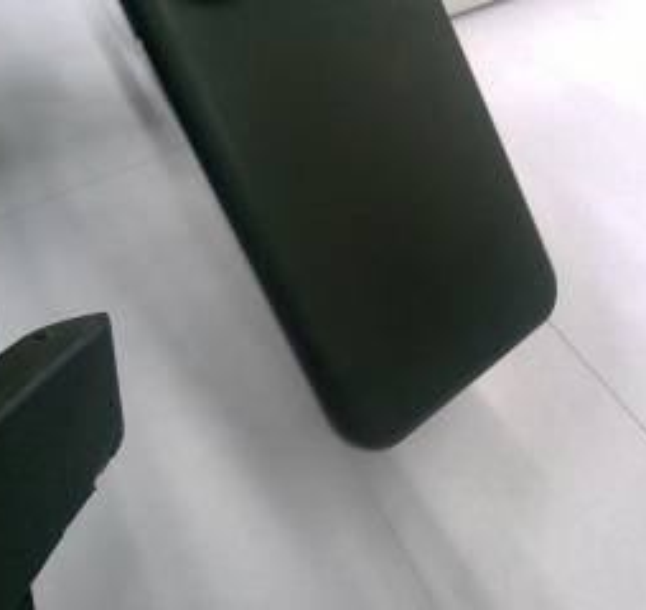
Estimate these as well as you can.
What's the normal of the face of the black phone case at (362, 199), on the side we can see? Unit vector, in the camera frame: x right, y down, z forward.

(0.40, -0.04, -0.92)

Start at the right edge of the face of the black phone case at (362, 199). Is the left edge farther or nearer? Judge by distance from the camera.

nearer

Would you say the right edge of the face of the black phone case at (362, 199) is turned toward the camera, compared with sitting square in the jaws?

no

